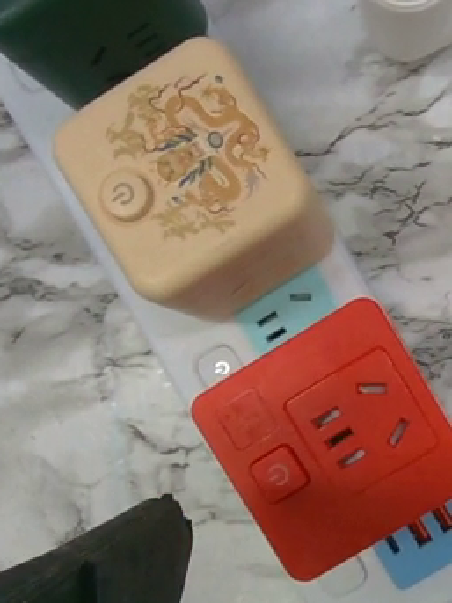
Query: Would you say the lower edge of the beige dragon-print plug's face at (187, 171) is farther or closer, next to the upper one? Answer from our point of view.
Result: Closer
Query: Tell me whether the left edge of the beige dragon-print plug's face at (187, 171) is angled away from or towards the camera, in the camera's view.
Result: Away
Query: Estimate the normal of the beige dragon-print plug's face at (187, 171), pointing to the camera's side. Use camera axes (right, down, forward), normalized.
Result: [-0.26, -0.12, -0.96]
